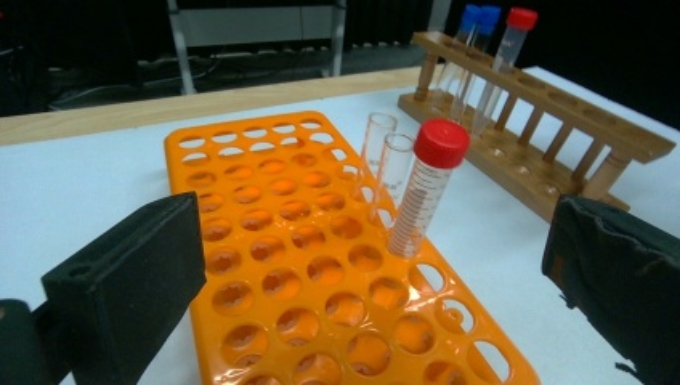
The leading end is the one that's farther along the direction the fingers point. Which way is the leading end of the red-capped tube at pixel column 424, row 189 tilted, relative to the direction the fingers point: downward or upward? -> downward
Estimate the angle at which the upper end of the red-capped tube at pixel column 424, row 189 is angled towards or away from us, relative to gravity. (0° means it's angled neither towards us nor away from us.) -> towards us by 3°
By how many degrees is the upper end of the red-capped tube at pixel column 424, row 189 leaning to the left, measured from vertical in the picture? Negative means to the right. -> -22
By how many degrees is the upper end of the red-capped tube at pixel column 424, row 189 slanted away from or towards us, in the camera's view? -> towards us by 42°
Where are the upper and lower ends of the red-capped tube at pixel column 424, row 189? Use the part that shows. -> column 451, row 121 and column 398, row 255
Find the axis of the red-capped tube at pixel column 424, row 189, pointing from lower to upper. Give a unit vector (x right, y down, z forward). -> (0.12, -0.71, -0.69)
